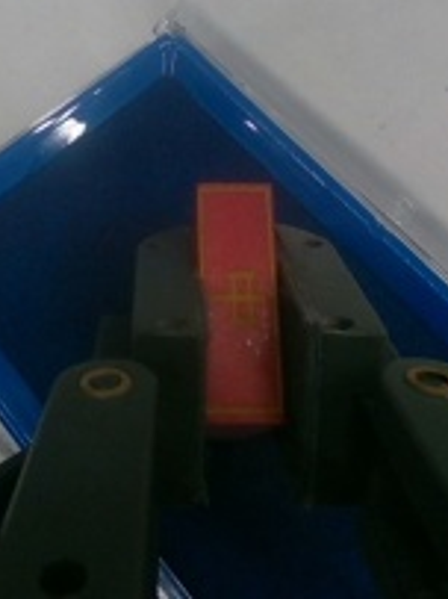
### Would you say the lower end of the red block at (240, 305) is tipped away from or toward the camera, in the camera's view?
Toward the camera.

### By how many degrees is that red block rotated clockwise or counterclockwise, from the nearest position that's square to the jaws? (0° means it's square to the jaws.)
4° counterclockwise.

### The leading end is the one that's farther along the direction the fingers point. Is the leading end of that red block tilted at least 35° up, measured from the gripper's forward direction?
Yep.

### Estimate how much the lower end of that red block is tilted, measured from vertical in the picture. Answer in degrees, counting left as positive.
-5

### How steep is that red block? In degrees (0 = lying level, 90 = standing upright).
2°.

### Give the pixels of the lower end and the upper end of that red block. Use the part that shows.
(251, 432) and (230, 182)

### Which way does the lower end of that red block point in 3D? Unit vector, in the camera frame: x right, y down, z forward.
[0.07, 0.97, -0.24]

